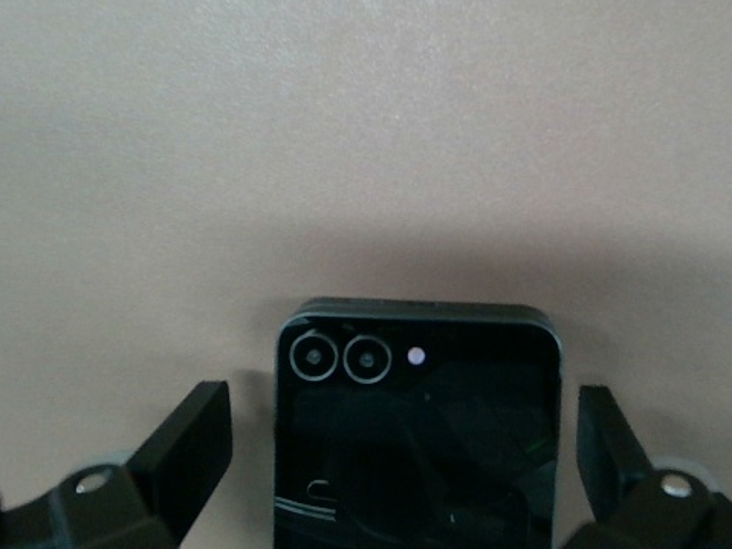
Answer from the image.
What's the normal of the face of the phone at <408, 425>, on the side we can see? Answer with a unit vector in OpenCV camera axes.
x=-0.16, y=0.17, z=-0.97

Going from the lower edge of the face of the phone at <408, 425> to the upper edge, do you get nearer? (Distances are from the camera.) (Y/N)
Y

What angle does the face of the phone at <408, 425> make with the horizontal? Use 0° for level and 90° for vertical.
2 degrees

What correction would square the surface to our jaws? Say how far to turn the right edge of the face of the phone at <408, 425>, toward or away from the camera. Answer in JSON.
{"turn": "away", "degrees": 2}

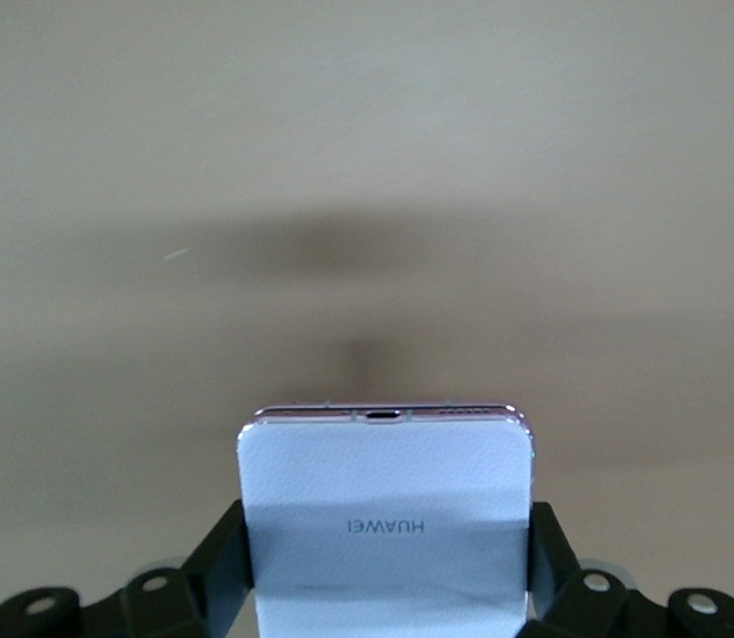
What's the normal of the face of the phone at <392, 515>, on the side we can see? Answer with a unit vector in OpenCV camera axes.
x=-0.10, y=0.16, z=-0.98

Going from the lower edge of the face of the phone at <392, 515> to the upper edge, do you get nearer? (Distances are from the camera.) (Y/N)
Y

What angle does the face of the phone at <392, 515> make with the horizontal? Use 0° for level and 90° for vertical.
8 degrees

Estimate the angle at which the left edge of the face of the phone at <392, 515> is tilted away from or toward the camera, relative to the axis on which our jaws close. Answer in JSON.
{"direction": "none", "degrees": 0}

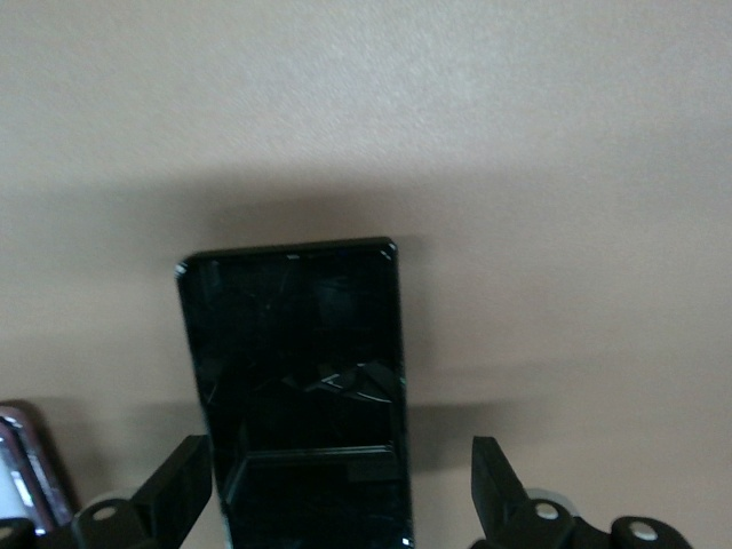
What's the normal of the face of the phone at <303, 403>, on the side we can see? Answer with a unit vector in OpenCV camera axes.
x=0.04, y=0.26, z=-0.97

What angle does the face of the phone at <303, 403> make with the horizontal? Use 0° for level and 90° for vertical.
0 degrees

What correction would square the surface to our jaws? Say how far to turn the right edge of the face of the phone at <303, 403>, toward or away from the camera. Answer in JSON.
{"turn": "toward", "degrees": 3}

